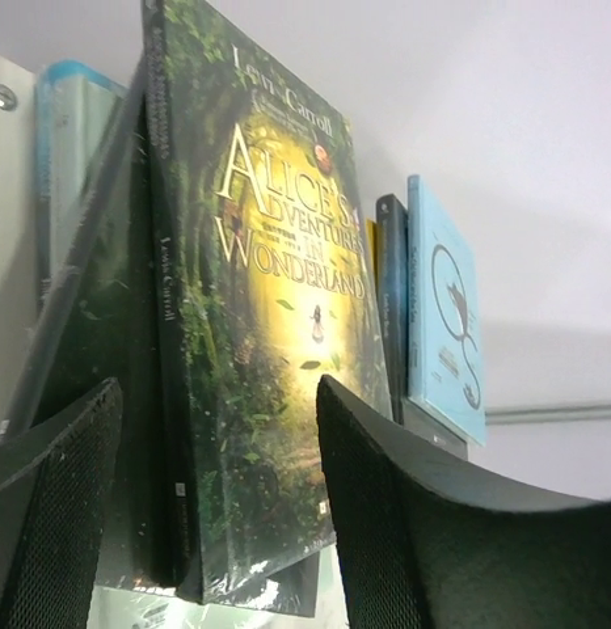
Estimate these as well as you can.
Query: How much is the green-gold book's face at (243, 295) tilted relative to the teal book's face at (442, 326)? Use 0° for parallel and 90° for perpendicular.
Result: 1°
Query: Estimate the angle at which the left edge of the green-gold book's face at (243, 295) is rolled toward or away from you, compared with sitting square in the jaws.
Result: 48° toward
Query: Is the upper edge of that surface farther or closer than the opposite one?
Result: farther
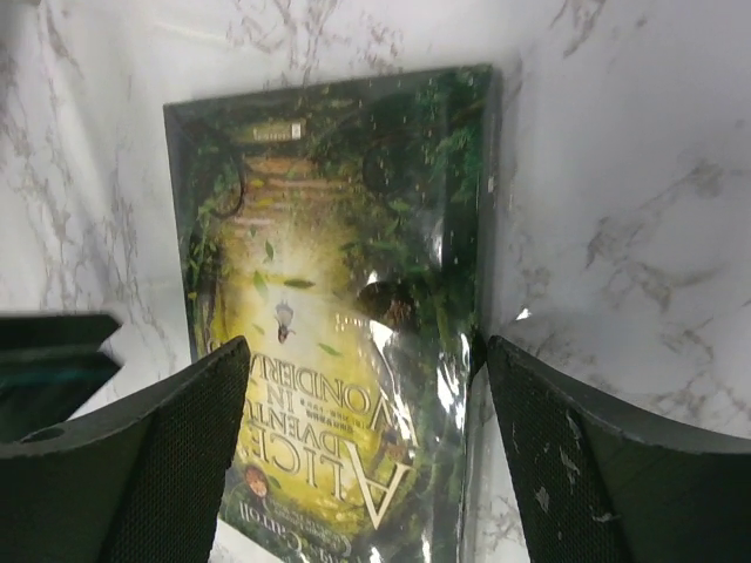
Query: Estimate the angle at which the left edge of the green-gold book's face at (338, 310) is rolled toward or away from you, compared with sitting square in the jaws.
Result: 35° away
